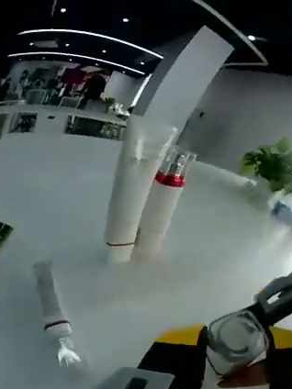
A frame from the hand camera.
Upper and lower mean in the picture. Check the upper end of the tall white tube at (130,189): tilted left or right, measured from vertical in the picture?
right
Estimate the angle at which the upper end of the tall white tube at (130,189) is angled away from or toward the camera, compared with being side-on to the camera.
toward by 23 degrees
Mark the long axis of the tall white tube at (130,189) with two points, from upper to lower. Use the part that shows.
(155,121) and (116,261)
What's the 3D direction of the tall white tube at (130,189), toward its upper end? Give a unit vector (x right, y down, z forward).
(0.27, -0.90, -0.35)
